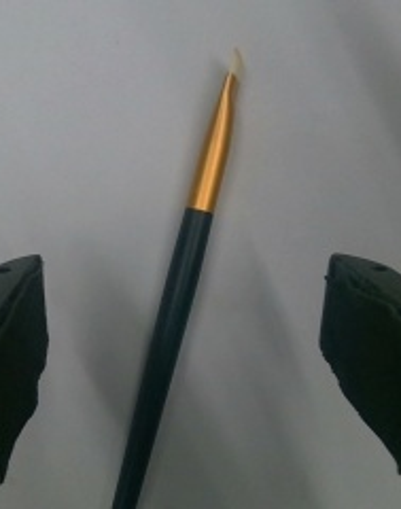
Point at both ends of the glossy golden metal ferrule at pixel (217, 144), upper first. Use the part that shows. (233, 73) and (201, 210)
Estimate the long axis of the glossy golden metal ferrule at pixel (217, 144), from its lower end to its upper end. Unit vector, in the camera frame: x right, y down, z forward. (0.22, -0.97, 0.12)
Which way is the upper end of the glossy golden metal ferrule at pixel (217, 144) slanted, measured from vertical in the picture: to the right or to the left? right
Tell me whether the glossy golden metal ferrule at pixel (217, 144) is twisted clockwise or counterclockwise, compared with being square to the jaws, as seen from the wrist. CW
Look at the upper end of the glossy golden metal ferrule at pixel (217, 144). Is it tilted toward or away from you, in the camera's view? away
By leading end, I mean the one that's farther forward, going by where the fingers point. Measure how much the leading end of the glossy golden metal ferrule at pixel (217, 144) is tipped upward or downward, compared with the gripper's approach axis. 67° up
